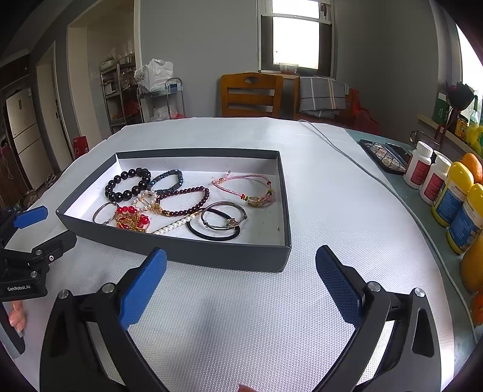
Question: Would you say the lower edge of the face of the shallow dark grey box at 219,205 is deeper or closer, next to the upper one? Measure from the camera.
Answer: closer

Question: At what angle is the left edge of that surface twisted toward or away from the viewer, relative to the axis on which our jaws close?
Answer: 1 degree away

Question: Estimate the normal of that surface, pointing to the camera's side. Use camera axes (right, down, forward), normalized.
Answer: (0.00, -0.78, -0.63)

